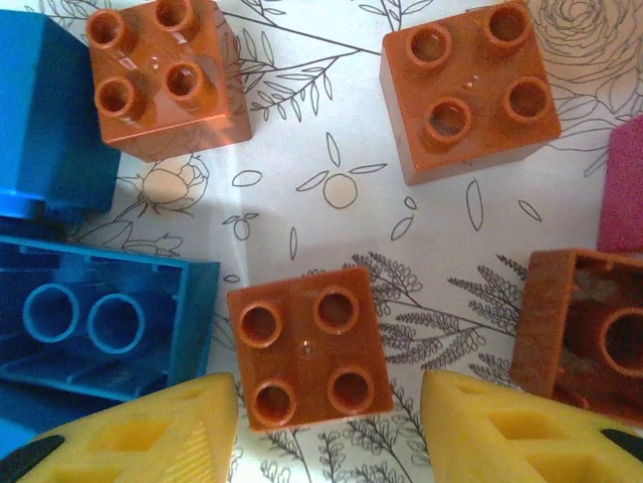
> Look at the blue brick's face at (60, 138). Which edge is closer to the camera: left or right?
left
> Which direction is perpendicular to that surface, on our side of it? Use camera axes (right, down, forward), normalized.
[0.99, 0.10, -0.13]
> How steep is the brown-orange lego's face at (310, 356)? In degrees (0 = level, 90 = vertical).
2 degrees
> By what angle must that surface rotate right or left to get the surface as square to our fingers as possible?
turn it 6 degrees right
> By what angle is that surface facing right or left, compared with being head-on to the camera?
7 degrees left
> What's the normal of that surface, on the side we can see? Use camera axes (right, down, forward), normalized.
[-0.10, -0.08, -0.99]
